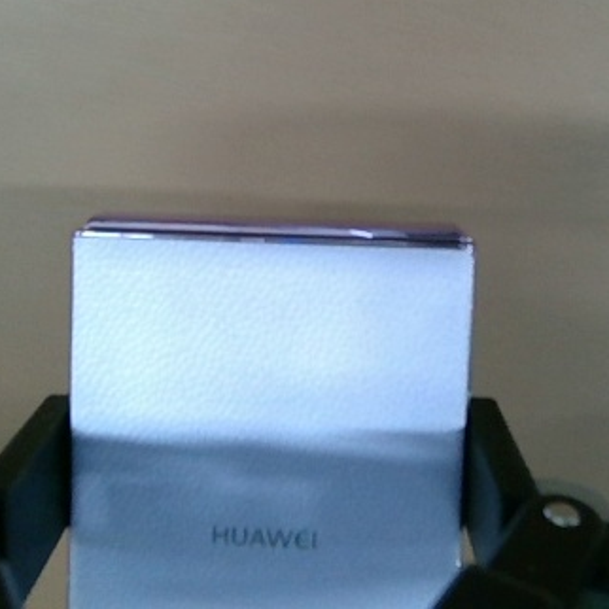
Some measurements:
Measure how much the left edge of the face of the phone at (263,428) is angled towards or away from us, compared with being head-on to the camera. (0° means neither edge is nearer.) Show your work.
Normal (right, down, forward): [-0.03, 0.24, -0.97]
Result: 5 degrees away from us.
